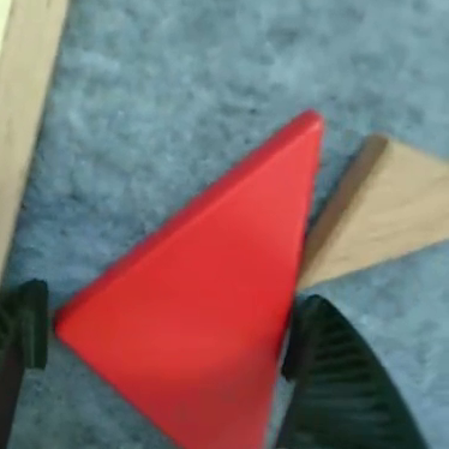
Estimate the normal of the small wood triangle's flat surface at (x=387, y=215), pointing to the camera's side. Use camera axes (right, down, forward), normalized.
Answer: [0.18, 0.38, -0.91]
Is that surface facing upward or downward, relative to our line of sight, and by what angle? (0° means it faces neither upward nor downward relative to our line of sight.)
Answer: 23 deg down
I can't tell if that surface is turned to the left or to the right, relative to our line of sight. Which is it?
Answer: Right
